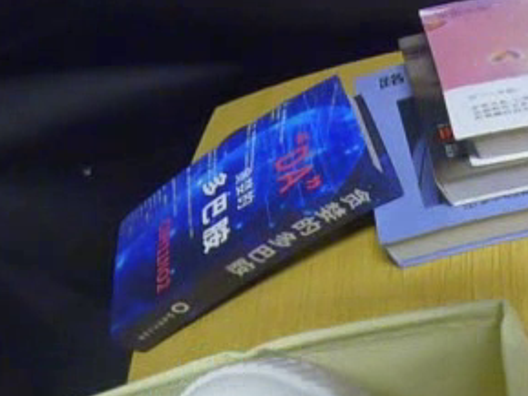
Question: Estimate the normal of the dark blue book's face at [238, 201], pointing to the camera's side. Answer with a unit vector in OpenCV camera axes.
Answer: (-0.67, -0.52, -0.52)

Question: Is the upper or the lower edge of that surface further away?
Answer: upper

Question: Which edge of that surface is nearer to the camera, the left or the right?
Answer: right

